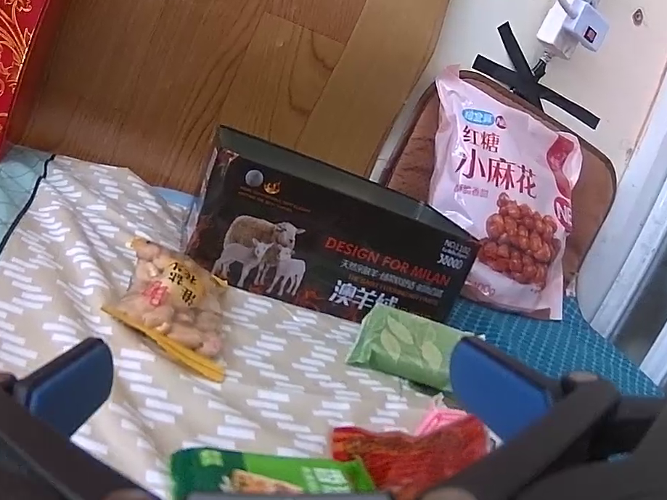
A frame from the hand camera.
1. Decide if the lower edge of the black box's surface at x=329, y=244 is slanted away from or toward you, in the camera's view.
Away from me.
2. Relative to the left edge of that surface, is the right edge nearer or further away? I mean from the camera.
Further away.
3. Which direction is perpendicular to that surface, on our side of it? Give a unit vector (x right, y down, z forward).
(0.25, 0.33, -0.91)
